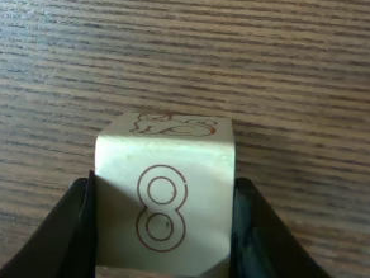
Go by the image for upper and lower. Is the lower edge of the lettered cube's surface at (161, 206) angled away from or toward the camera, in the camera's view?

Away.

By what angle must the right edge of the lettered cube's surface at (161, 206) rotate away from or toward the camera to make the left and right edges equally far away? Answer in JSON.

{"turn": "away", "degrees": 6}

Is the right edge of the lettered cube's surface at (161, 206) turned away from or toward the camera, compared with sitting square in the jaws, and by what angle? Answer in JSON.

{"direction": "toward", "degrees": 5}

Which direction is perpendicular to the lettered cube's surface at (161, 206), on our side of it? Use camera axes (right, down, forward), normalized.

[-0.05, 0.22, -0.98]

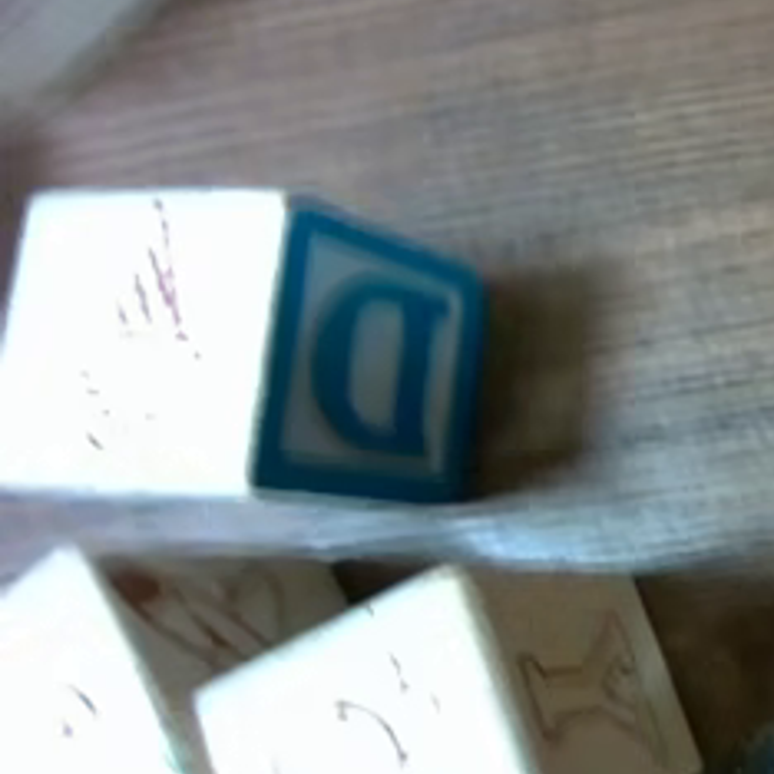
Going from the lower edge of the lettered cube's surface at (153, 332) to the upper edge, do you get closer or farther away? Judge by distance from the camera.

Farther away.

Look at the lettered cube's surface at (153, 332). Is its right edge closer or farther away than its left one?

Closer.

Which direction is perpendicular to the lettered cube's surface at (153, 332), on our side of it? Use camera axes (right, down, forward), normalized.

[-0.64, -0.16, -0.75]

